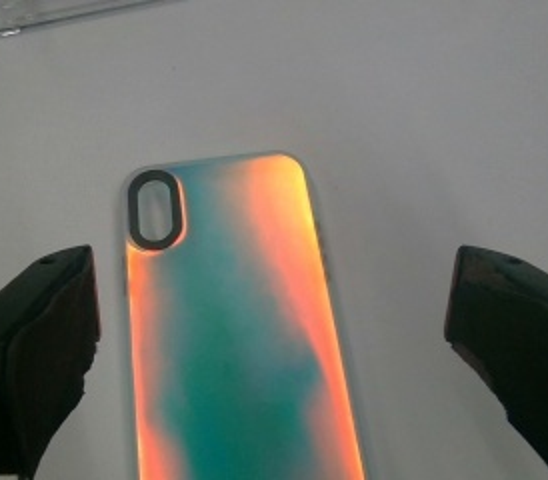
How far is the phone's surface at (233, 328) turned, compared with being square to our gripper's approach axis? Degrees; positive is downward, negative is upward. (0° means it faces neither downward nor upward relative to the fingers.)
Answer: -37
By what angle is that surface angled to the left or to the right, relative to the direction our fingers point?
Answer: to the right by 1 degree
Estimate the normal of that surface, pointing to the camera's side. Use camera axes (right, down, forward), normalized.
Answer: x=0.10, y=-0.32, z=-0.94
